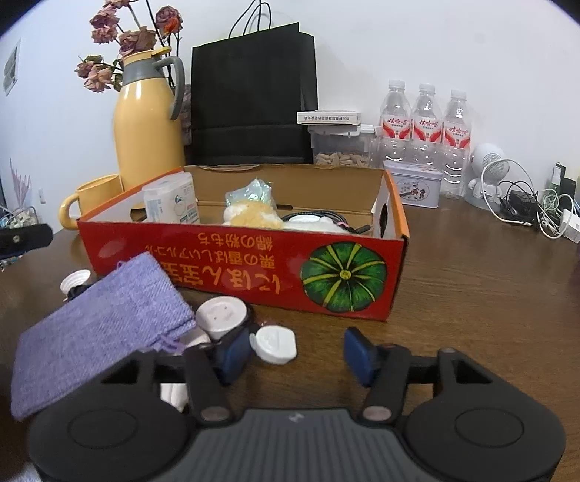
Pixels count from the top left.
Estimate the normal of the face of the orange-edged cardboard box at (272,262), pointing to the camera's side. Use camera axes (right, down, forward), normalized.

(-0.26, 0.47, -0.84)

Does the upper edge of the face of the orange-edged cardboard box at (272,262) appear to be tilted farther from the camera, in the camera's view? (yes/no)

no

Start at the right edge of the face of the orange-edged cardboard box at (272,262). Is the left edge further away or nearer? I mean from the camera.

further away

